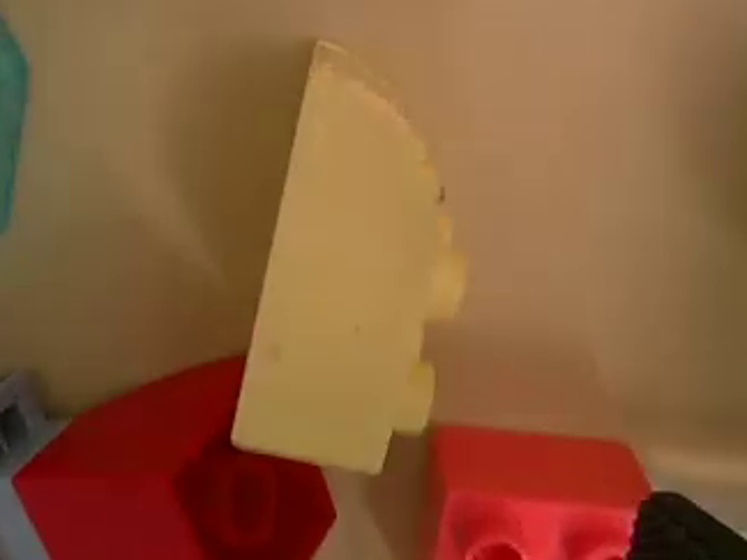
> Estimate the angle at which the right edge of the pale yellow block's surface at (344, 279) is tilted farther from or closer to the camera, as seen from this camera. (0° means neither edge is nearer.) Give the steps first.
Normal (right, down, forward): x=-0.03, y=0.32, z=-0.95
Result: 4° closer
